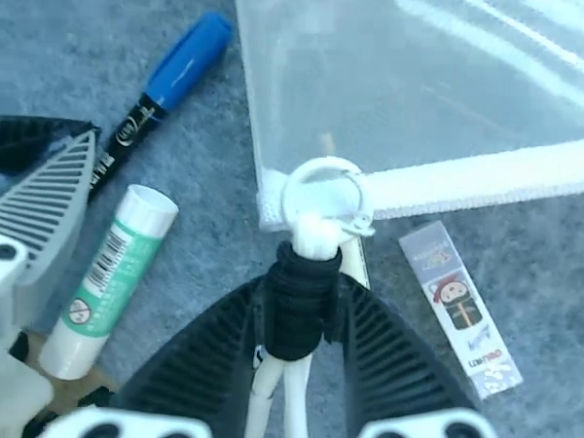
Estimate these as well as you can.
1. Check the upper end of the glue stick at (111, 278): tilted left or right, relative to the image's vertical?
right
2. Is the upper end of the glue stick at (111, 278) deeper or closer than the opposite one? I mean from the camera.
closer
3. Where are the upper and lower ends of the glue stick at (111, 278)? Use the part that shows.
(158, 191) and (59, 379)
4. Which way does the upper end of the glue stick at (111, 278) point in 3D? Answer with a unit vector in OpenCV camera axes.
[0.49, -0.86, -0.17]
